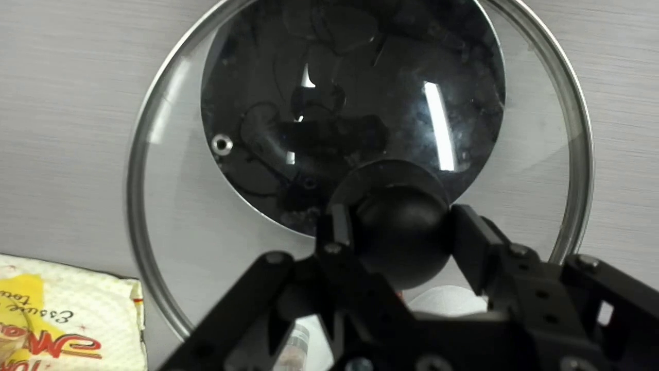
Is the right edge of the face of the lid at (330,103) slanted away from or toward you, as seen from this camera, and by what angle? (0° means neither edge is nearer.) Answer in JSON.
{"direction": "away", "degrees": 5}
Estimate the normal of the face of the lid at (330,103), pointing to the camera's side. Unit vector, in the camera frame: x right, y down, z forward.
(0.09, 0.20, -0.98)
